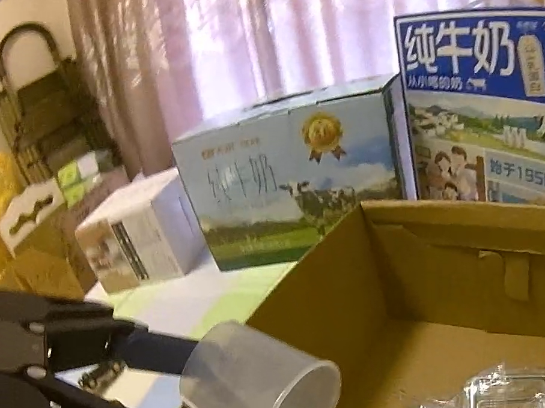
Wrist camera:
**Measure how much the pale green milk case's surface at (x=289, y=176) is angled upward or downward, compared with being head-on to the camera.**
24° down

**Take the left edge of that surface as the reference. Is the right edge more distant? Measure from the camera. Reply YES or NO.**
NO

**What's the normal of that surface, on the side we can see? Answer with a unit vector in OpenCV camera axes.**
x=-0.36, y=0.45, z=-0.82

